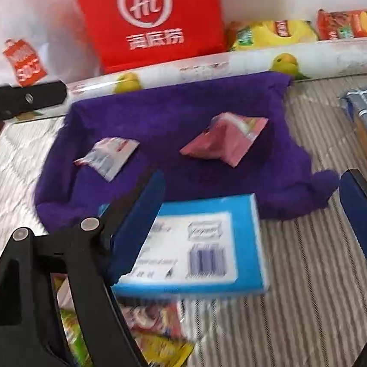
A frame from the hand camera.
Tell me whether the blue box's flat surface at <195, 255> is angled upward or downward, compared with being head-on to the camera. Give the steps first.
Normal (right, down, forward): (-0.24, -0.48, -0.84)
Result: up
